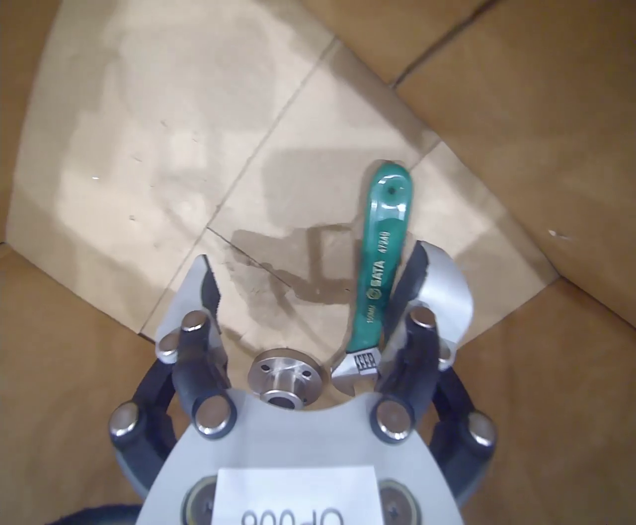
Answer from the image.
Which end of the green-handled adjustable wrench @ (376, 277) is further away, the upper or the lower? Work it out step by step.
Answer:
Ends: upper (395, 163); lower (354, 396)
Axis, lower to upper (right, down, forward): x=0.05, y=-0.90, z=-0.44
Result: The lower end
